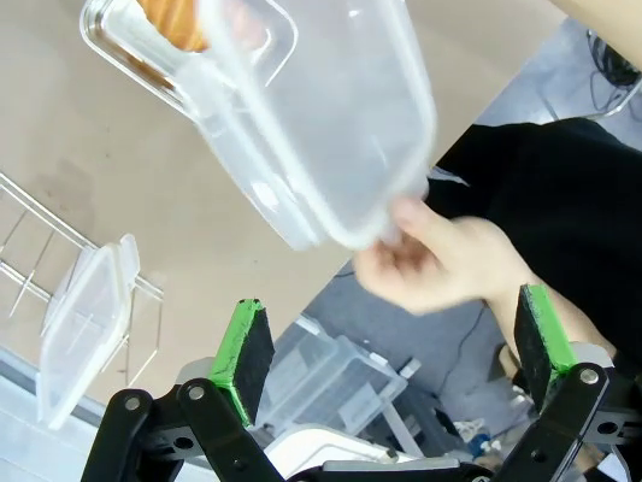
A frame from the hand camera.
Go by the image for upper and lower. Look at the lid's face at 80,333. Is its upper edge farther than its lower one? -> Yep.
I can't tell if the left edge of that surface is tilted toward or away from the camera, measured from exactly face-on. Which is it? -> Away.
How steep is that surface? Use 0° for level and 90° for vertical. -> 78 degrees.
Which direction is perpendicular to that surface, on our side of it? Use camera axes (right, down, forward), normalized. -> (-0.62, -0.42, -0.66)
